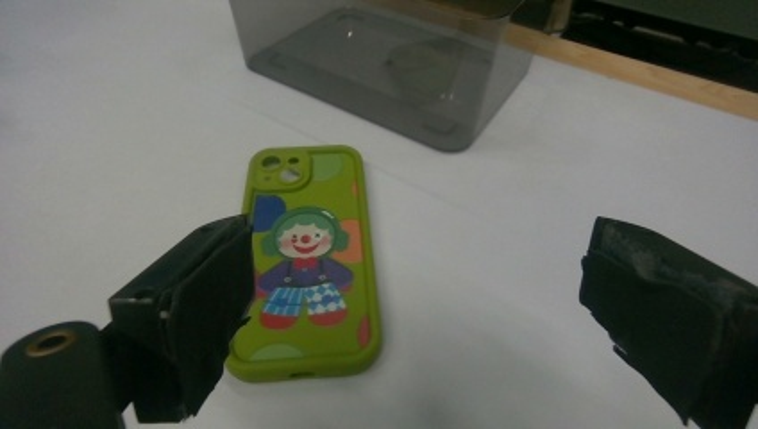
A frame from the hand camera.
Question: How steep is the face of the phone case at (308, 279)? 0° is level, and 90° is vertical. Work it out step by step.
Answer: Normal (right, down, forward): x=0.04, y=-0.65, z=-0.76
Up: x=0.03, y=-0.64, z=-0.77
Result: 1°

